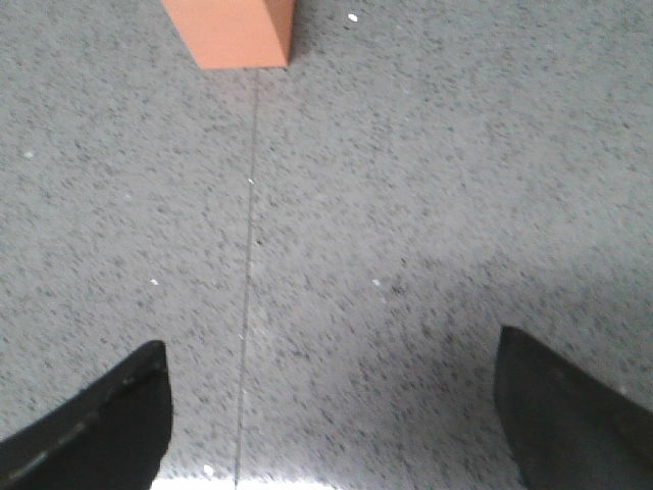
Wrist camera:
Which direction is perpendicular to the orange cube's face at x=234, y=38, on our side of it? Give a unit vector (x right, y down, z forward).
x=-0.06, y=0.95, z=-0.32
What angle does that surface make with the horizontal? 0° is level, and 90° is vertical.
90°
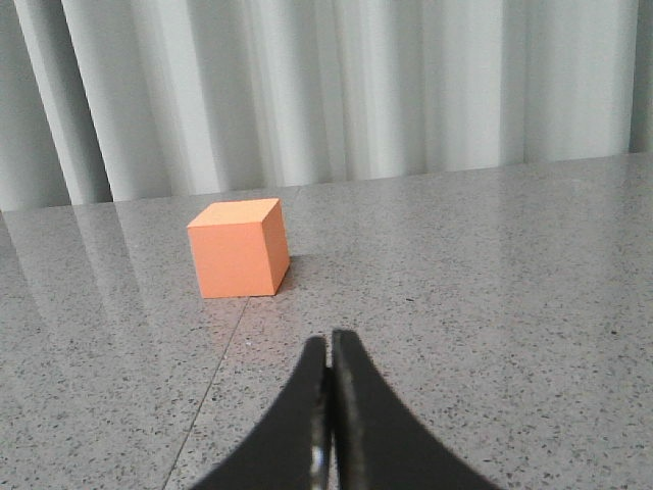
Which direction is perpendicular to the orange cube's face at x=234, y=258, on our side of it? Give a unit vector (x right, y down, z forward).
x=-0.11, y=0.37, z=-0.92
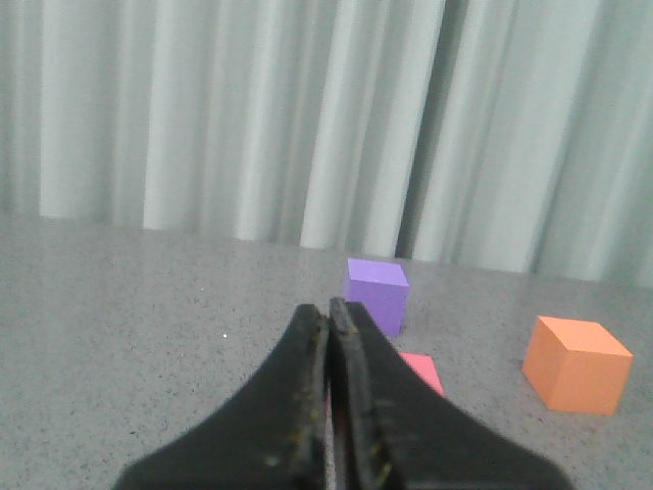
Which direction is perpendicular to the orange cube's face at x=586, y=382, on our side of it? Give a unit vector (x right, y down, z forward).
x=0.02, y=0.33, z=-0.94
